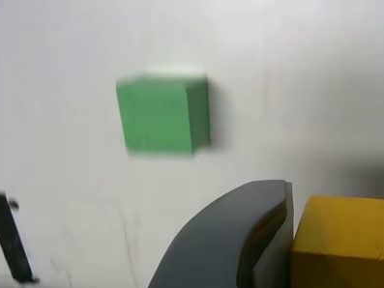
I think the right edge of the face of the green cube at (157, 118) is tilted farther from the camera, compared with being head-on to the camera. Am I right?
no
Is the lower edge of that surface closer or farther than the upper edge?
farther
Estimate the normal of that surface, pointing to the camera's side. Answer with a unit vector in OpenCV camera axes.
(-0.26, 0.24, -0.93)
